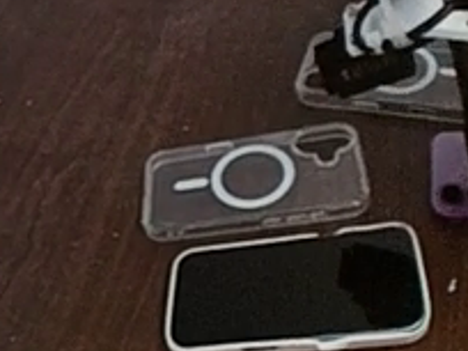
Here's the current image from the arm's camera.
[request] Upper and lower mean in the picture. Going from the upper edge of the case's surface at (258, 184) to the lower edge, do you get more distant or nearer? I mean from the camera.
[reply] nearer
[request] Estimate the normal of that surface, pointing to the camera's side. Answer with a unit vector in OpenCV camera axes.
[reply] (-0.16, -0.71, -0.68)
